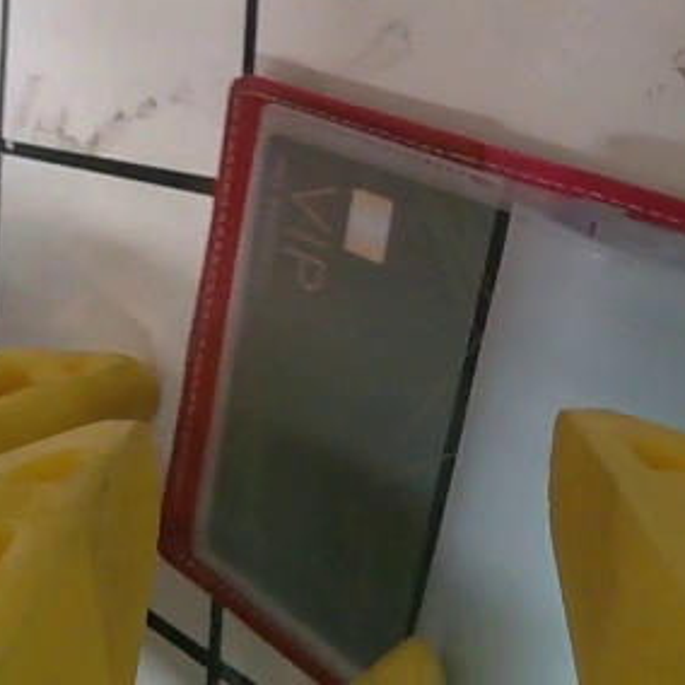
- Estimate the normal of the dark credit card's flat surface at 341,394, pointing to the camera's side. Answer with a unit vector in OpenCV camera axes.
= (-0.67, 0.16, -0.73)
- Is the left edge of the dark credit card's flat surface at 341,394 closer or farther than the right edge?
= farther
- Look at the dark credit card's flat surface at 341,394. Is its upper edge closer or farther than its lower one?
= closer
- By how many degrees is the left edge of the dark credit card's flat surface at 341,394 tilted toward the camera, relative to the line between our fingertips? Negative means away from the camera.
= -42
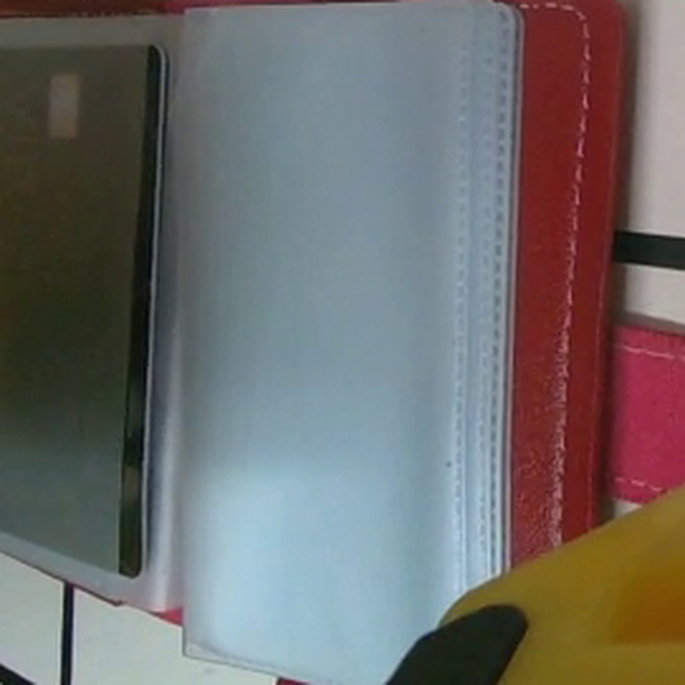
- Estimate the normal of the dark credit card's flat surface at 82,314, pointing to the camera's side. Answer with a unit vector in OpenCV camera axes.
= (-0.80, 0.13, -0.58)
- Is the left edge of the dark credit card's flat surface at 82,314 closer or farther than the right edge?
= farther
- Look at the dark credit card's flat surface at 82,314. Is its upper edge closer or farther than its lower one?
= closer
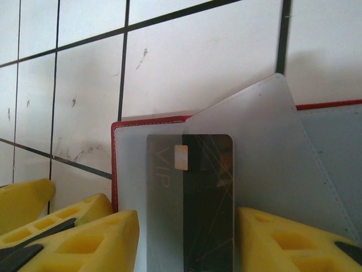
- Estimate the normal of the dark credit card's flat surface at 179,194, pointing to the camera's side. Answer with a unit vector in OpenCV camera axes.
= (-0.76, 0.03, -0.65)
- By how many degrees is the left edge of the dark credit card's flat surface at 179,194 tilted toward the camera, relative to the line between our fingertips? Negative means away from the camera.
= -49
